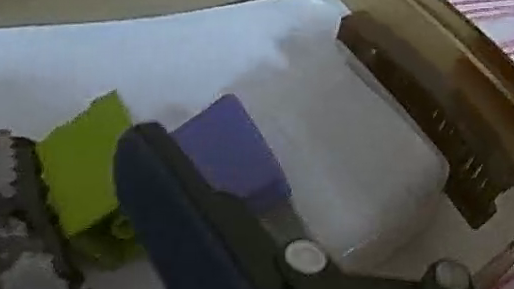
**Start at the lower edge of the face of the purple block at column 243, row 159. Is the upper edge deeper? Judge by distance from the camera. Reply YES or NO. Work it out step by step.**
Normal (right, down, forward): x=-0.11, y=-0.49, z=-0.86
Result: YES

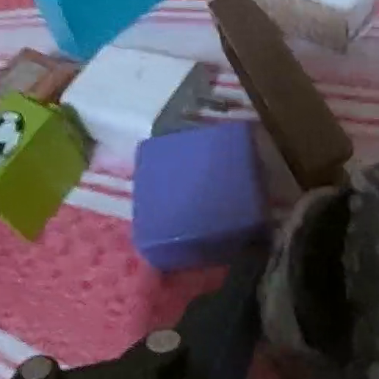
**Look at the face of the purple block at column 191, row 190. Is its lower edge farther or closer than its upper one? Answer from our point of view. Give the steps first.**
Normal (right, down, forward): x=-0.30, y=-0.52, z=-0.80
Result: Closer.

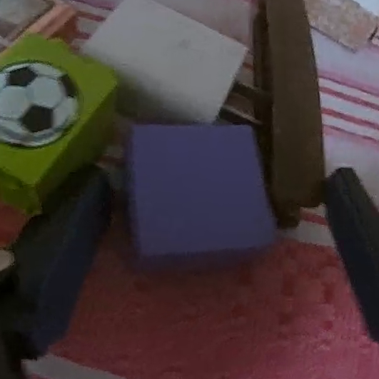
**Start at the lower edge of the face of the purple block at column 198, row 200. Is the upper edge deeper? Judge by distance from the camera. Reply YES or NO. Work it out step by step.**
Normal (right, down, forward): x=0.16, y=-0.39, z=-0.91
Result: YES

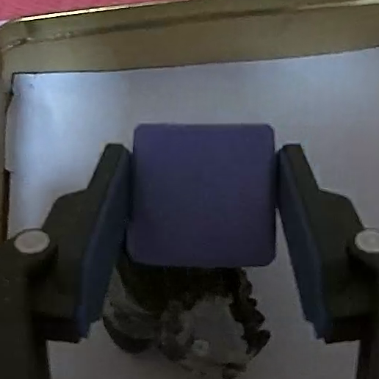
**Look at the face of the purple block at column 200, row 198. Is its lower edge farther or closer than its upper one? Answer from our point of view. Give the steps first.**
Normal (right, down, forward): x=-0.11, y=0.13, z=-0.99
Result: Farther.

